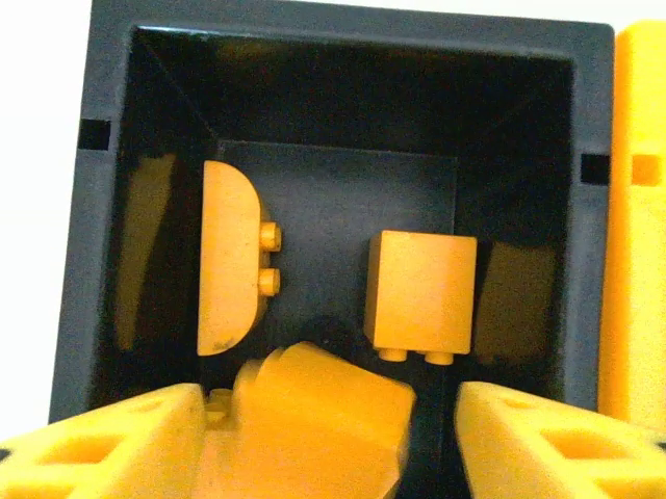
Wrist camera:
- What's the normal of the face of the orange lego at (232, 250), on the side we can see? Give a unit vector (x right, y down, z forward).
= (0.12, -0.04, -0.99)
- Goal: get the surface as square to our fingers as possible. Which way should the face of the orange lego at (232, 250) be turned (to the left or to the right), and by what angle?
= turn it 7 degrees left
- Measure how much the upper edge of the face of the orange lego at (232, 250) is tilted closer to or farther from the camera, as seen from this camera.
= 2 degrees farther
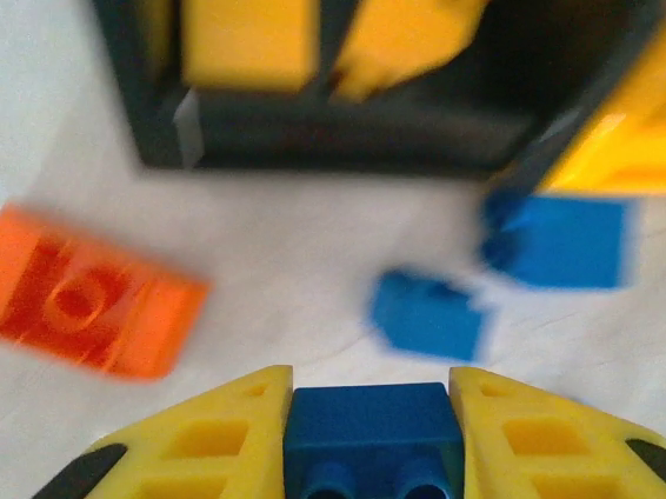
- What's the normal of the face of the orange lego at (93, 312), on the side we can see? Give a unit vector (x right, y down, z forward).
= (0.17, 0.13, -0.98)
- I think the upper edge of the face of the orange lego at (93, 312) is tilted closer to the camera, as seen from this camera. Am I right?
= yes
